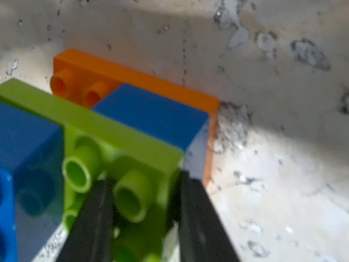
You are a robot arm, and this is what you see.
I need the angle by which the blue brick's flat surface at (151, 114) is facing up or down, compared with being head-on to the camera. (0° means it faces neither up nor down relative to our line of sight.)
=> Up by 56°
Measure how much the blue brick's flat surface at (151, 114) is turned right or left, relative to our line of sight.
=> Right by 7°
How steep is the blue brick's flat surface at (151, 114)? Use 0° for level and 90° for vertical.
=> 89°
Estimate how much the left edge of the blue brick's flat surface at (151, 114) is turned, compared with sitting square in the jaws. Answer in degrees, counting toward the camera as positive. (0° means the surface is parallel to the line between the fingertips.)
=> 3
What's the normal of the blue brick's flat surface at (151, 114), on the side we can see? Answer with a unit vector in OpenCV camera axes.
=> x=0.10, y=-0.80, z=-0.59
